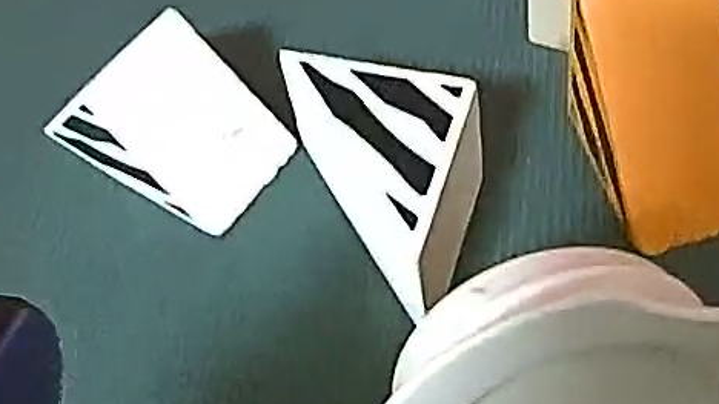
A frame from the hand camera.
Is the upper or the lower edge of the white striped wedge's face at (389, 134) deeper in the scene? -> The upper edge.
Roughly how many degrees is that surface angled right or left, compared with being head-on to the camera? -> 8° left.
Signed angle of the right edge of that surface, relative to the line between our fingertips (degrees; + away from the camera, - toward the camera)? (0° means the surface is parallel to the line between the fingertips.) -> -4
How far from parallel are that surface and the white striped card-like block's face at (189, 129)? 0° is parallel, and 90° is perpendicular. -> 46°.
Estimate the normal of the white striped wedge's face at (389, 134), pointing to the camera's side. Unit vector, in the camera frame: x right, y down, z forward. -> (-0.13, -0.56, -0.82)
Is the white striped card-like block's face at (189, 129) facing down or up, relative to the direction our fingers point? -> Up.
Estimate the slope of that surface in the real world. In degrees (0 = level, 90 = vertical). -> 47°.
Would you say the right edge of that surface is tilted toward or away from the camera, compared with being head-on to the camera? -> Away from the camera.
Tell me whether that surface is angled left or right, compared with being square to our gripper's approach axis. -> Right.
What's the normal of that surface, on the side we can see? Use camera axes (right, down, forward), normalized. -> (0.45, -0.04, -0.89)
